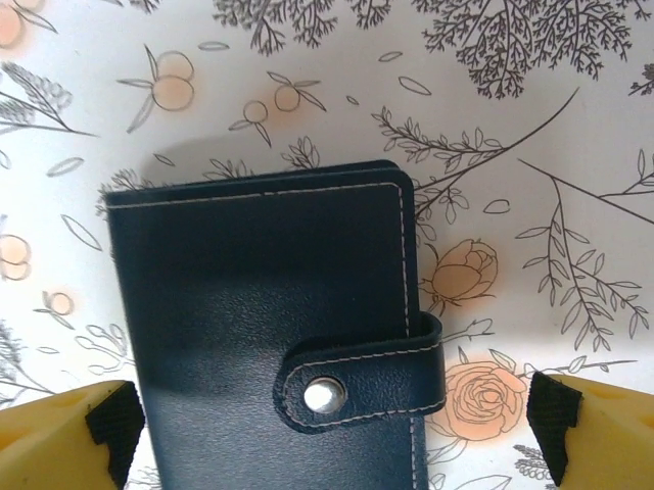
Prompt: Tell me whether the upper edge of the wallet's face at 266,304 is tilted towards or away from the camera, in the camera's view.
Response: Towards.

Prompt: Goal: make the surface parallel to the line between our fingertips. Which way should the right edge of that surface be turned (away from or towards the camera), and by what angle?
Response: Turn it 2 deg away from the camera.

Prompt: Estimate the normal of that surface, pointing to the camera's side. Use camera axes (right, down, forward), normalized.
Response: x=-0.05, y=0.19, z=-0.98

